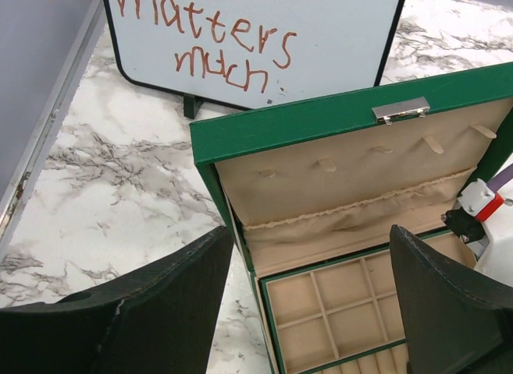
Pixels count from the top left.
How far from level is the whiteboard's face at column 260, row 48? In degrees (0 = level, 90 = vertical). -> 58 deg
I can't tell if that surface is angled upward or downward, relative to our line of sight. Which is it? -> downward
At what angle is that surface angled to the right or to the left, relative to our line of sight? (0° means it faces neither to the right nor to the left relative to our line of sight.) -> to the left by 18 deg
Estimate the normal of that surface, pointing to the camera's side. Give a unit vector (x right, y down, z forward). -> [-0.30, 0.61, -0.74]
